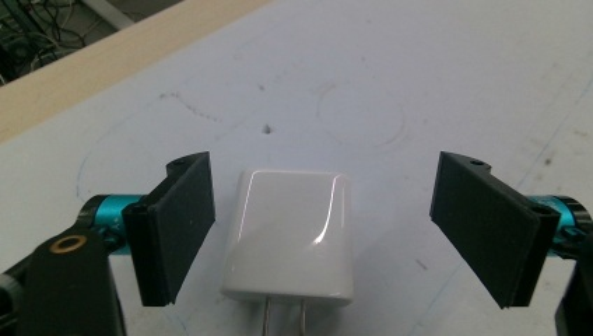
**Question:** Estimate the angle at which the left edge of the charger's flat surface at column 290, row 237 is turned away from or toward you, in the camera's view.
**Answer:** 0°

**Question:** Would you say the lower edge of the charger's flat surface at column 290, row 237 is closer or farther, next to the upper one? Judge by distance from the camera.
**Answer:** closer

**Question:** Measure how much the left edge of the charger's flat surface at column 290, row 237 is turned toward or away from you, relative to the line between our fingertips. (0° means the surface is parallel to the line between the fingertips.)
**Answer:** 1° toward me

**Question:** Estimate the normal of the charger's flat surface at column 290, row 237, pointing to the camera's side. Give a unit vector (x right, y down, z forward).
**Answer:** [0.02, -0.51, -0.86]

